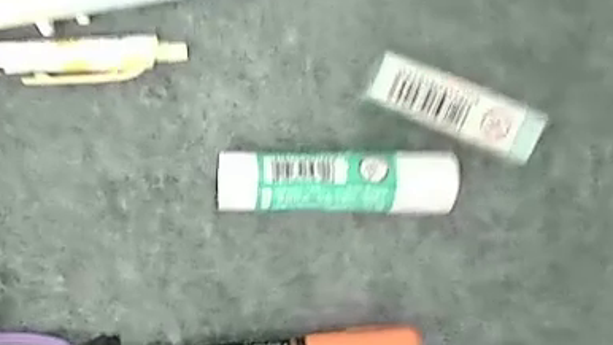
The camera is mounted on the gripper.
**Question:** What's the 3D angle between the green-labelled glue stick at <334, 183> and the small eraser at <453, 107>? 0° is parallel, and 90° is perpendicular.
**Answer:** 22 deg

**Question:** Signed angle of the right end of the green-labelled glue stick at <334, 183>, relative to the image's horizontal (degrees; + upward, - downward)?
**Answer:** 0

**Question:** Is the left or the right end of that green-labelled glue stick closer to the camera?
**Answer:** The left end

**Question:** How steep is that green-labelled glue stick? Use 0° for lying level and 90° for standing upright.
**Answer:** 1 deg

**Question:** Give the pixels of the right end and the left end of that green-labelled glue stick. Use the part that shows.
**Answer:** <461, 183> and <216, 182>

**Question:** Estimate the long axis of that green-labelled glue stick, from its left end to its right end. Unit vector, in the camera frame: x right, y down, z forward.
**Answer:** [0.98, 0.01, 0.19]

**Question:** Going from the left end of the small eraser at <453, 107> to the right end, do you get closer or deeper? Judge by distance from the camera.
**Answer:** Deeper

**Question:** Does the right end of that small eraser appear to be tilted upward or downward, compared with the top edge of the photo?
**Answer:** Downward

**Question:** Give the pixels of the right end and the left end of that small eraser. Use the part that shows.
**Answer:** <538, 141> and <373, 74>

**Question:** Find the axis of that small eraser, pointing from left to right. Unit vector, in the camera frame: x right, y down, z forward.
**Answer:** [0.91, 0.38, 0.14]

